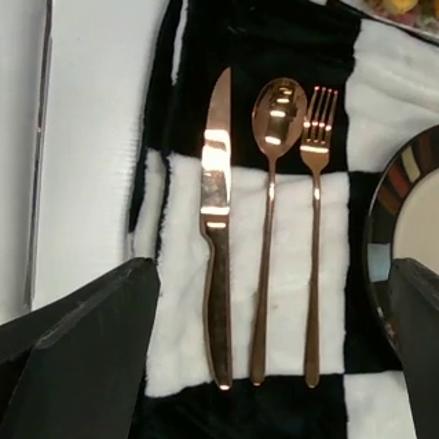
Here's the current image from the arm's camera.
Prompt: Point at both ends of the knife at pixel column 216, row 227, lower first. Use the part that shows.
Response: column 217, row 390 and column 216, row 67

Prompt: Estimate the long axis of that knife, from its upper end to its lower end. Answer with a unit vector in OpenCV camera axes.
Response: [0.00, 0.99, -0.13]

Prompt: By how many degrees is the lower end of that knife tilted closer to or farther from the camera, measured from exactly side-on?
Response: Closer to the camera by 7 degrees

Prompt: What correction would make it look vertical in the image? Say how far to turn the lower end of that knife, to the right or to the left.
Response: 0 degrees

